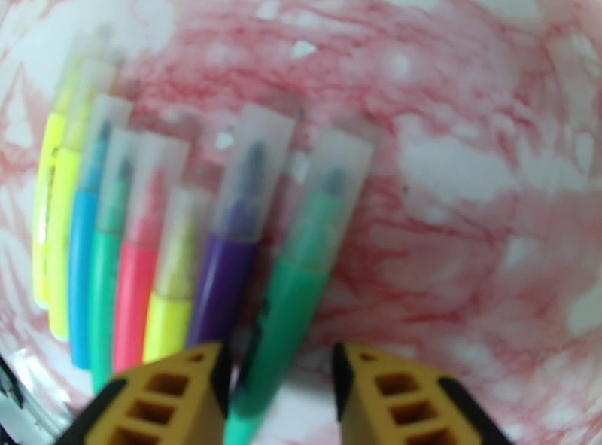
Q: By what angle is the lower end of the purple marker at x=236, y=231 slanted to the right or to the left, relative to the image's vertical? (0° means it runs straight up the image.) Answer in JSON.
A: {"direction": "left", "degrees": 16}
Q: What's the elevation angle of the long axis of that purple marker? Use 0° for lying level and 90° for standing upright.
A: 11°
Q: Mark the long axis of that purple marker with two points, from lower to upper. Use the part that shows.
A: x=204, y=351 and x=274, y=110
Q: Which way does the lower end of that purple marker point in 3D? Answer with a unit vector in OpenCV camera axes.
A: (-0.29, 0.96, 0.02)
